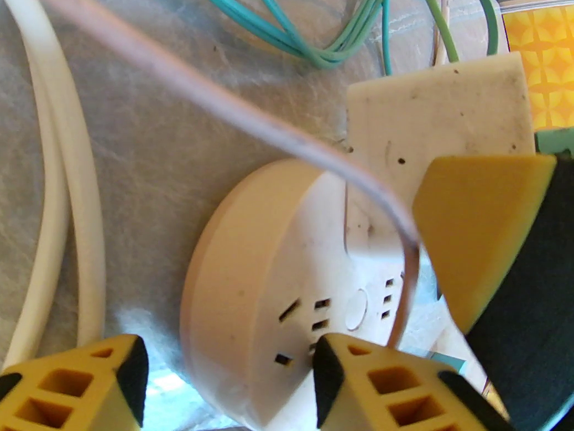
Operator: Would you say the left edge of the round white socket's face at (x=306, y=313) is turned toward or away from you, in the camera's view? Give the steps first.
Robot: Normal (right, down, forward): [0.72, 0.11, -0.68]
Result: toward me
